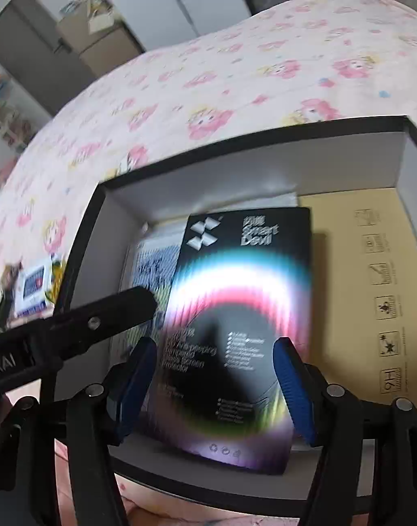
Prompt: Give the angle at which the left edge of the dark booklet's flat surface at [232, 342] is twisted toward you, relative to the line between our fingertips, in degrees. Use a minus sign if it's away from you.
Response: -22

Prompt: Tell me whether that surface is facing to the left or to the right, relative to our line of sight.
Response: left

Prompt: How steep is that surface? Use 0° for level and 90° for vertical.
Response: 1 degree

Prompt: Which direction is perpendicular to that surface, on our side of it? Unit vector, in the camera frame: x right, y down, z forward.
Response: (-0.39, -0.41, -0.83)

